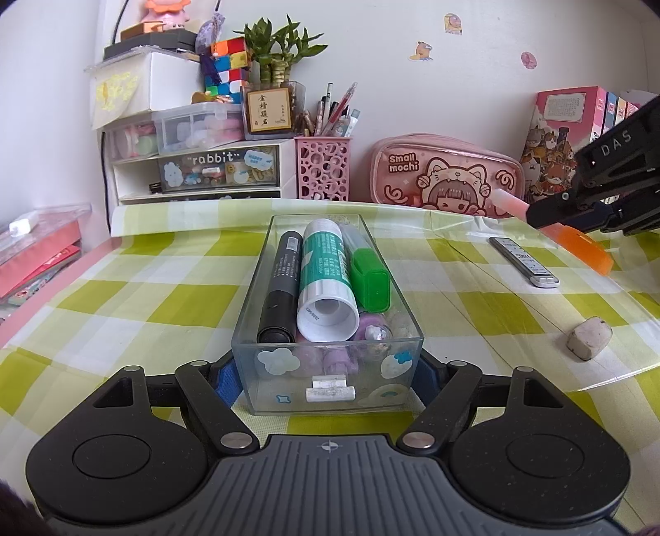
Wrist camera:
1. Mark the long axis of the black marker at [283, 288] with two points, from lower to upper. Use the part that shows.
[274, 345] and [293, 231]
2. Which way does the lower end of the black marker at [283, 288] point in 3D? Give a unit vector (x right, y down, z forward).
x=0.03, y=0.52, z=-0.86
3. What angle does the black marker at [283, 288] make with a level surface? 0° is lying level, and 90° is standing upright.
4 degrees
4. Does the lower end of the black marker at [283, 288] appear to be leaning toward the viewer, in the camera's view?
yes
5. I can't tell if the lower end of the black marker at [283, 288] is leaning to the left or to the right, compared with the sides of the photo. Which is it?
left
